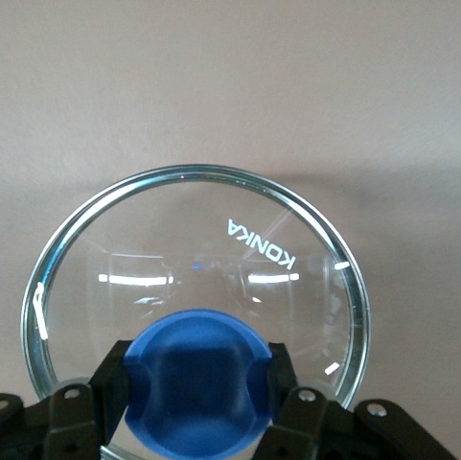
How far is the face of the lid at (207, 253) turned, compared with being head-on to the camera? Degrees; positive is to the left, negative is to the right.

4

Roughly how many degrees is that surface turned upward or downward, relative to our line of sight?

Downward by 9 deg

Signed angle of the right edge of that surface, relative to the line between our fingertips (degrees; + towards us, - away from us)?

1

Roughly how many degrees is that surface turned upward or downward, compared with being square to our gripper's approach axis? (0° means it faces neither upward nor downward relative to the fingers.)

Downward by 1 deg

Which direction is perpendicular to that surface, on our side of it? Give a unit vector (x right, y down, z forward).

x=0.00, y=0.10, z=-1.00

